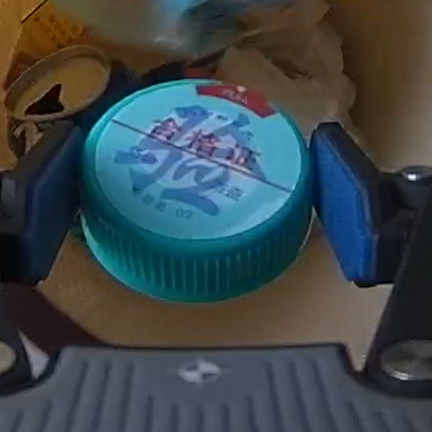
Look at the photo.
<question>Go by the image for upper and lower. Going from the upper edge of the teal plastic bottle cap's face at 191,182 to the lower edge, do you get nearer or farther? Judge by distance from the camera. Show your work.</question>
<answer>Normal (right, down, forward): [0.01, -0.58, -0.81]
Result: nearer</answer>
